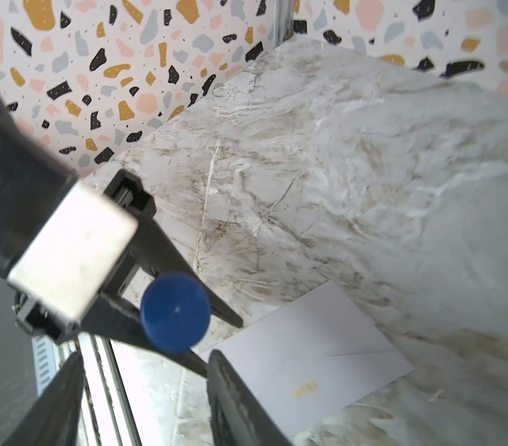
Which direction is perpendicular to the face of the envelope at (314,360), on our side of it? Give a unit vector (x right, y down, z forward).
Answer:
x=-0.01, y=-0.52, z=-0.85
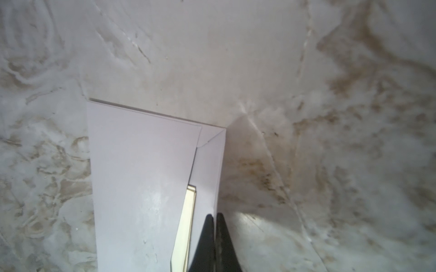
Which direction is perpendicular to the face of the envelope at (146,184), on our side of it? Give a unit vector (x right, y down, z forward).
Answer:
x=-0.26, y=0.21, z=-0.94
